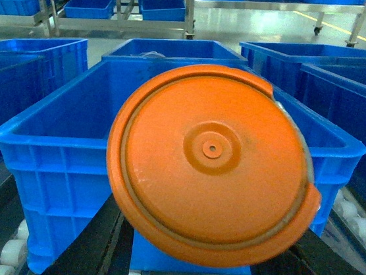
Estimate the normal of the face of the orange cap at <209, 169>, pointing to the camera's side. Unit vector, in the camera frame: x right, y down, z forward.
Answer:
x=0.08, y=-0.08, z=-0.99
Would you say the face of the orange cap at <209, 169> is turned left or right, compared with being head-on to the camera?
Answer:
right
